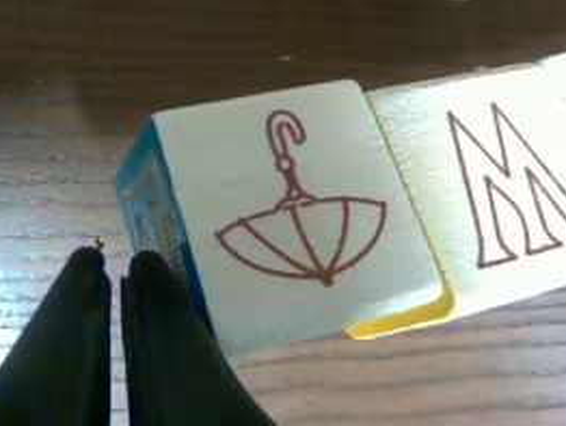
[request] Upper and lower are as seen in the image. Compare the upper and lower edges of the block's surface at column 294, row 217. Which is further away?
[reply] upper
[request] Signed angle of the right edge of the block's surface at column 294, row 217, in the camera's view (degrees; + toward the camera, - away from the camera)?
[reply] -24
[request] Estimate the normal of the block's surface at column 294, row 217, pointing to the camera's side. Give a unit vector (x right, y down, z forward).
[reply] (0.37, -0.27, -0.89)
